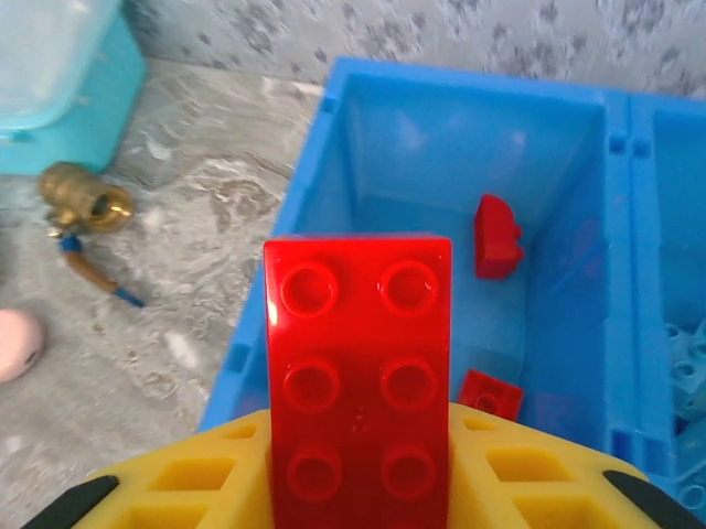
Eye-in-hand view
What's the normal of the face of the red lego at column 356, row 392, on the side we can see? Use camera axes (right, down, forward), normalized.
[0.01, 0.11, -0.99]
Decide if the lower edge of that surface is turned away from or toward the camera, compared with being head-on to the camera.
Away from the camera
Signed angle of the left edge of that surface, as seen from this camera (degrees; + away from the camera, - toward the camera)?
-1
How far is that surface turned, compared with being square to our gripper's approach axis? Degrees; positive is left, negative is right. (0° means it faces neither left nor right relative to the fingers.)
-1
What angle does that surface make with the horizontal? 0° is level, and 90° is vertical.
32°
